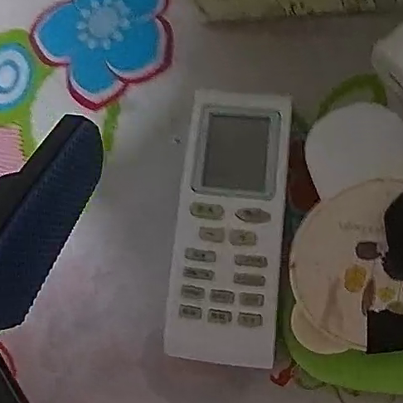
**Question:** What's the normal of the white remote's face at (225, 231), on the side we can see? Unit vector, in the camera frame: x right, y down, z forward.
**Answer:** (-0.21, -0.18, -0.96)

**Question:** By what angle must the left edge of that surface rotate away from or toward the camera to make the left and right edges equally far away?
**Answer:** Turn it 10 deg toward the camera.

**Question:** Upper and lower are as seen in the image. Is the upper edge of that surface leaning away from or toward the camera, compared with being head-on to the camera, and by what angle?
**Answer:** 7 deg away from the camera.

